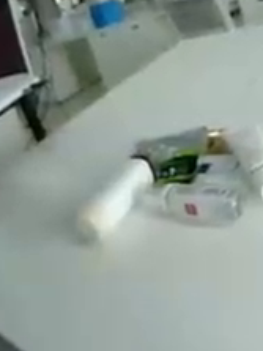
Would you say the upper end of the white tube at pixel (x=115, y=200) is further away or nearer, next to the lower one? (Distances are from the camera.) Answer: Further away.
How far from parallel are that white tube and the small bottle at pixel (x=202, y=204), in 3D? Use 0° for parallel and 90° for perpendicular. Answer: 89°.
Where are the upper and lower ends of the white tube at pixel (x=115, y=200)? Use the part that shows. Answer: (x=147, y=162) and (x=82, y=236)
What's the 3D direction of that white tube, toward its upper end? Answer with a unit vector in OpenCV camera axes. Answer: (0.54, -0.63, 0.56)
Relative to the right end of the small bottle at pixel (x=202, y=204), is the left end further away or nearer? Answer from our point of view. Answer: Further away.
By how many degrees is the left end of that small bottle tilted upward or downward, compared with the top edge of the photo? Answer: Up by 7°.
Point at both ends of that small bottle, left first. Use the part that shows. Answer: (x=161, y=199) and (x=242, y=209)
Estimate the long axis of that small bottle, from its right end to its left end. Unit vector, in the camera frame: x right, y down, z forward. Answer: (-0.75, -0.09, 0.66)
